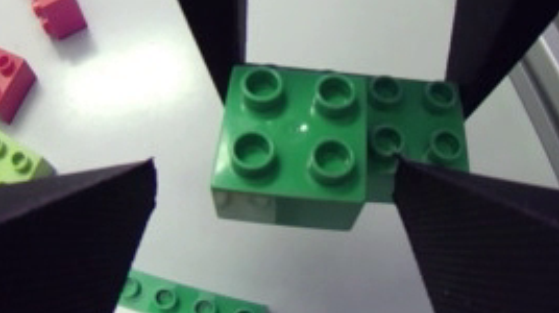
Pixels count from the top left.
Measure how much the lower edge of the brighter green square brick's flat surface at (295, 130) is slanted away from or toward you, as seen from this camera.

Toward by 27°

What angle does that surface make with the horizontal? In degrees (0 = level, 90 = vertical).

5°

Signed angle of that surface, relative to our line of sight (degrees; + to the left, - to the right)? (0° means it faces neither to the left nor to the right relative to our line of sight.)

-6

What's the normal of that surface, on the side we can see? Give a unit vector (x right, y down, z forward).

[0.06, -0.40, -0.91]

